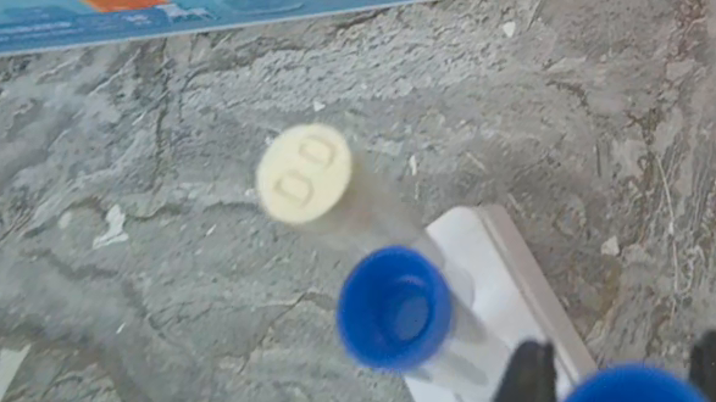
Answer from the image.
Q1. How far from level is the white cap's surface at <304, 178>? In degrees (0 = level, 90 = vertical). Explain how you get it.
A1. Normal (right, down, forward): [-0.30, -0.25, -0.92]
Up: [-0.33, -0.23, -0.91]
Result: 2 deg

